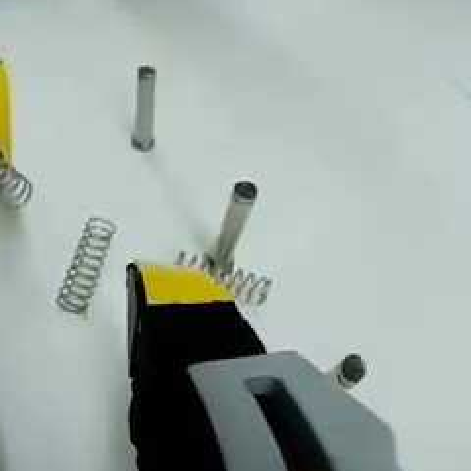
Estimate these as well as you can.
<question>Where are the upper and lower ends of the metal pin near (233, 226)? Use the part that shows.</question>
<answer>(248, 180) and (216, 270)</answer>
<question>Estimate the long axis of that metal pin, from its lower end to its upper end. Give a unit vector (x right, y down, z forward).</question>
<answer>[0.21, -0.59, -0.78]</answer>
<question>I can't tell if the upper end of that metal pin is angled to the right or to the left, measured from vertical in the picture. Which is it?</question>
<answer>To the right.</answer>
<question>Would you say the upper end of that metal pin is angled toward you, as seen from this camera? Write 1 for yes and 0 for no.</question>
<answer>1</answer>
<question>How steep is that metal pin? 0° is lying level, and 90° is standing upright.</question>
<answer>89°.</answer>
